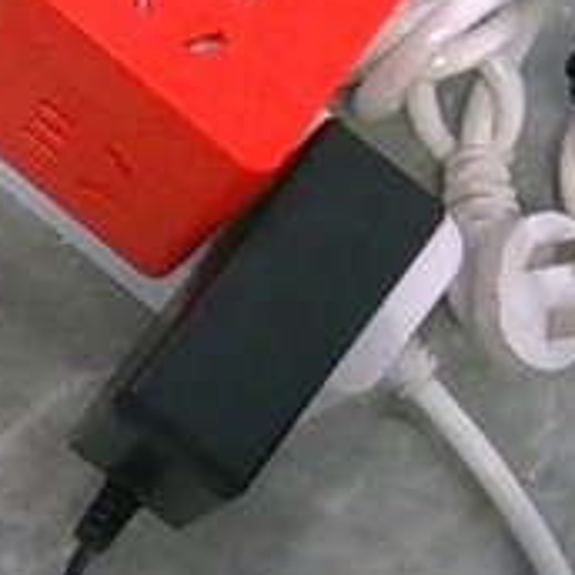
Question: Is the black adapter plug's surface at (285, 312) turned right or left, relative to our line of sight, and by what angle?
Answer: right by 19 deg

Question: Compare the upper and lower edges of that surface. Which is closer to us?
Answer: lower

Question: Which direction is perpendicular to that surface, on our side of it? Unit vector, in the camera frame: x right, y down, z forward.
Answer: (0.31, -0.28, -0.91)

